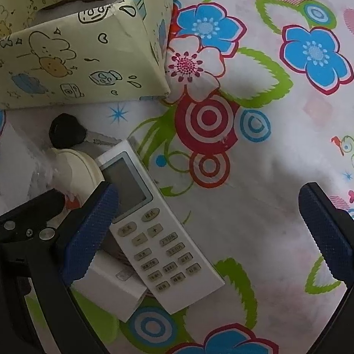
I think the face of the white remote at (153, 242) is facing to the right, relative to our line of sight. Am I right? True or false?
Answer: false
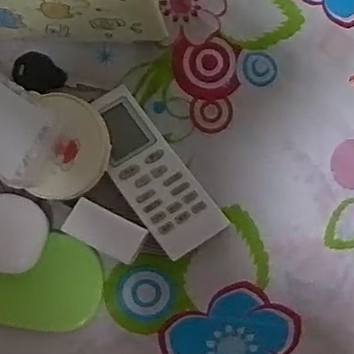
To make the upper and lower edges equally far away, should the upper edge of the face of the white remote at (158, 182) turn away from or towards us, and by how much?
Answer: turn it 9° towards us
